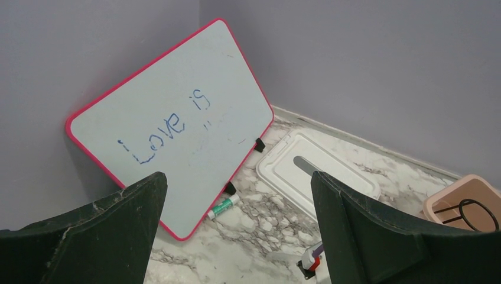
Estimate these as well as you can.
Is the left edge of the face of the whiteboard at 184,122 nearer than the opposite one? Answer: yep
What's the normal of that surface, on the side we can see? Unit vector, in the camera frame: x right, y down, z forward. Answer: x=0.74, y=-0.03, z=-0.67
